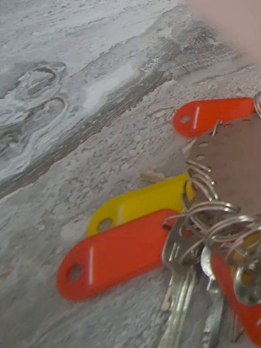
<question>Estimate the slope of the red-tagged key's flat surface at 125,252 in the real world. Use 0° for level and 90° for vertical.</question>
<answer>7 deg</answer>
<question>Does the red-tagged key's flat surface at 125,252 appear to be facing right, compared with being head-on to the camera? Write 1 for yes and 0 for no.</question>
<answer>0</answer>
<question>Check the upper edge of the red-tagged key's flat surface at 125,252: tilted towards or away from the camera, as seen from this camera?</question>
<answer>away from the camera</answer>
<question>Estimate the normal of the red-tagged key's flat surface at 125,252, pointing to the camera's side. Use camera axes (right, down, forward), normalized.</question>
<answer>[-0.30, -0.38, -0.87]</answer>
